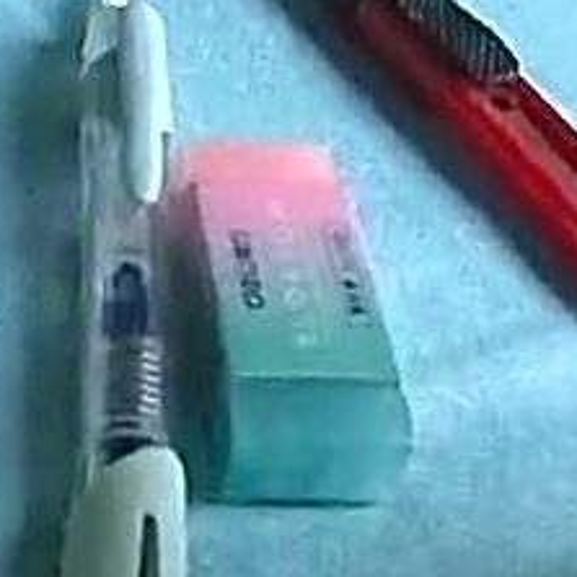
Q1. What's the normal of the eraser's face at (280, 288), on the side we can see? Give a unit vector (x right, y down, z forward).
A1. [0.22, -0.68, -0.69]

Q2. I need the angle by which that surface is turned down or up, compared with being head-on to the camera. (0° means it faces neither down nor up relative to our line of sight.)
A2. Up by 45°

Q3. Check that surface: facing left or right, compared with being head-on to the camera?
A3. Right

